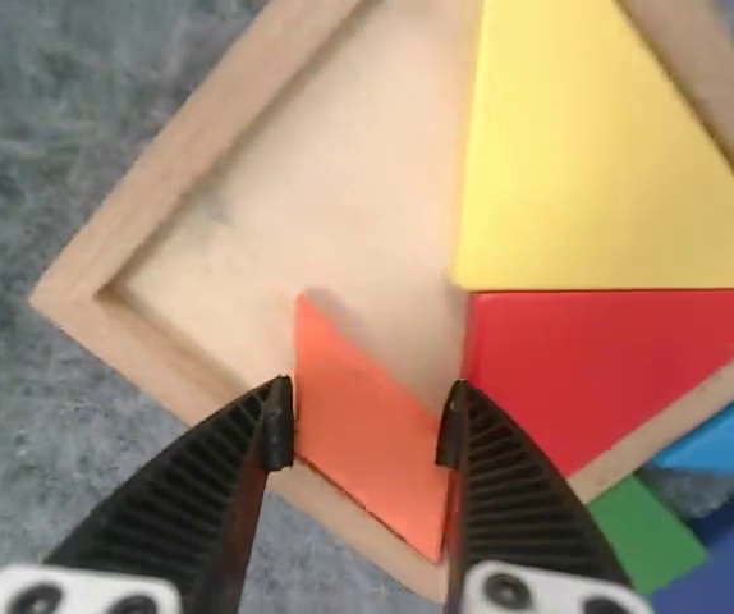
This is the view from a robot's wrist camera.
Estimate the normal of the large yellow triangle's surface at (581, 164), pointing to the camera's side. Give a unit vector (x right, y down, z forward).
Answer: (0.07, 0.35, -0.93)
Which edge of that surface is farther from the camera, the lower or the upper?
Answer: Lower
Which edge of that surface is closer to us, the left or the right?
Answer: Left
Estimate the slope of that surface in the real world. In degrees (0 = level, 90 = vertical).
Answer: 2 degrees
